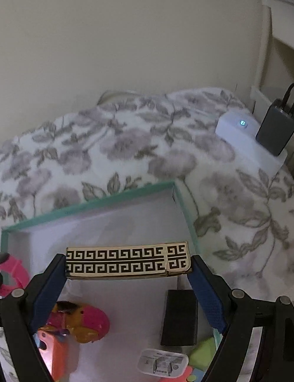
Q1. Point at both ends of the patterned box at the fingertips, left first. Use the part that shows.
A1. (65, 264) and (190, 257)

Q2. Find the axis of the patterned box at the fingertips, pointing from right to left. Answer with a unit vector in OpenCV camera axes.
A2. (-0.99, 0.06, -0.11)

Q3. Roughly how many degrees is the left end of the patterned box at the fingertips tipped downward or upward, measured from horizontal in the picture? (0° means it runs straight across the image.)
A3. downward by 3°

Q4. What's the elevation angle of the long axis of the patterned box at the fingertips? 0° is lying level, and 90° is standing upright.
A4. 8°

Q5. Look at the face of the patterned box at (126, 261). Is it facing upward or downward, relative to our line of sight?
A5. upward

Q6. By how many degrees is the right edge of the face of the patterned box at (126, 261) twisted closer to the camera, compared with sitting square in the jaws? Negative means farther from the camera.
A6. 3

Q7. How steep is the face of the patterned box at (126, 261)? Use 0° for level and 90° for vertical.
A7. 13°

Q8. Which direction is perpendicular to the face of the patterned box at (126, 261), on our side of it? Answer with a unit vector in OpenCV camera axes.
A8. (0.05, -0.65, -0.76)

